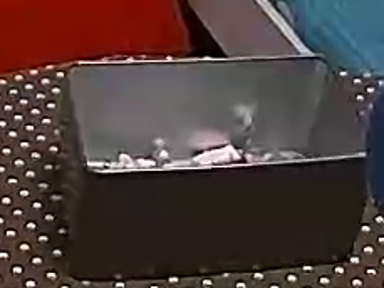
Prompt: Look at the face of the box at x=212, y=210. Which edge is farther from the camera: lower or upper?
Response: lower

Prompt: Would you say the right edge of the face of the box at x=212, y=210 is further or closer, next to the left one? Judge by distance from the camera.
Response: further

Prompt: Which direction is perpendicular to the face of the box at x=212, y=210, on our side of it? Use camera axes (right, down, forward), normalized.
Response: [0.21, 0.58, -0.78]

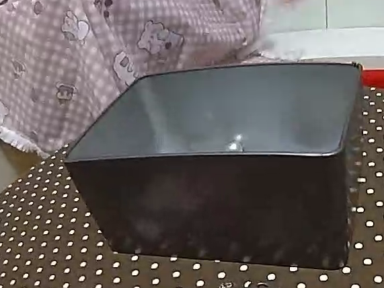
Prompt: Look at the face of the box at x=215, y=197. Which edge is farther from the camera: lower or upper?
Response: lower

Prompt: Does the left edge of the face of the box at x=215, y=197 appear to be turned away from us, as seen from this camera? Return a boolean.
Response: true

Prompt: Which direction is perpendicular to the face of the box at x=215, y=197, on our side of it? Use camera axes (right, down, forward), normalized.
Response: [-0.37, 0.57, -0.73]

